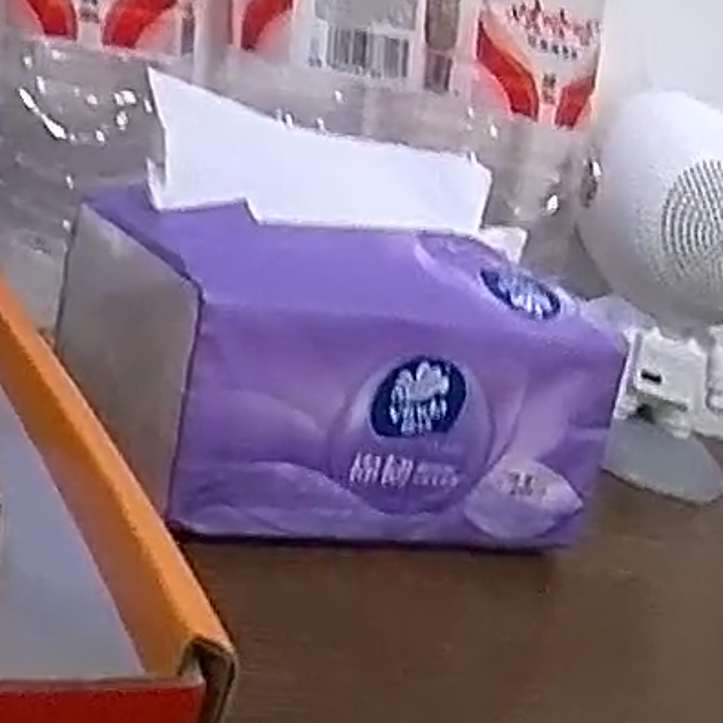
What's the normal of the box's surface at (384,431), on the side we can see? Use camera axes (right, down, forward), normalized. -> (0.45, 0.35, -0.82)
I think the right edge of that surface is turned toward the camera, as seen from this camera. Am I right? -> No
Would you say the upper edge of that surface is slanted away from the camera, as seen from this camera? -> No
